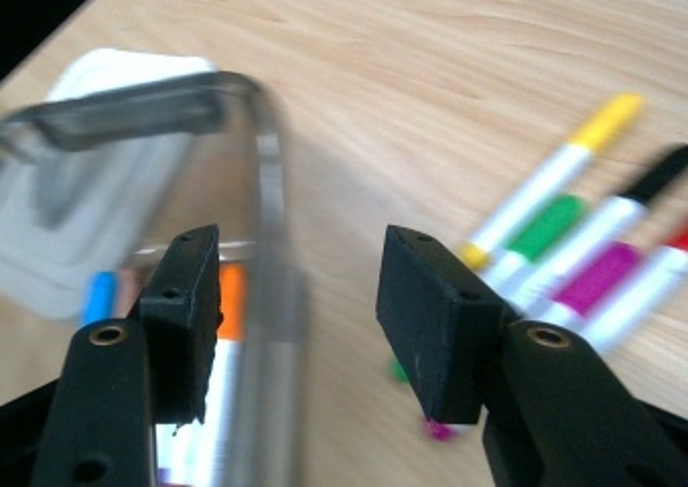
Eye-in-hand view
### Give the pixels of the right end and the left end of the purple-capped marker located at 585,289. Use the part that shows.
632,247 and 542,329

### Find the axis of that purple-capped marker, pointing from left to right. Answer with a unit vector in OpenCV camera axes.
[0.73, -0.65, 0.19]

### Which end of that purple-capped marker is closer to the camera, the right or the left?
The left end.

